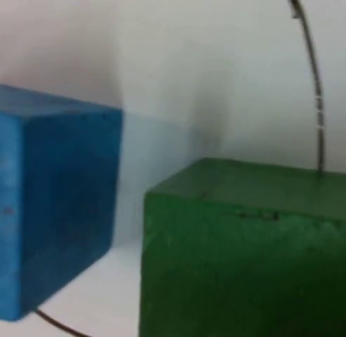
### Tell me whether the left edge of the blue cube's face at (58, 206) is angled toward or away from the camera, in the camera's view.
Toward.

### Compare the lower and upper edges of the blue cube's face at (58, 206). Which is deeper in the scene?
Lower.

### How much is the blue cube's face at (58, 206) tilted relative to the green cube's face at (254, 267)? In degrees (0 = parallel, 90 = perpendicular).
88°.

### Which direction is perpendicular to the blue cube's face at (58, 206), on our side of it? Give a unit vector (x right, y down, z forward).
[0.93, 0.16, -0.34]

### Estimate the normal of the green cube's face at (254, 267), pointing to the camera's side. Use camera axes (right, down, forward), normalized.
[-0.32, 0.11, -0.94]

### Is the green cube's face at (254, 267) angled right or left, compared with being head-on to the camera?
Left.

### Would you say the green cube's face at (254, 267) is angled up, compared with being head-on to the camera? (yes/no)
No.

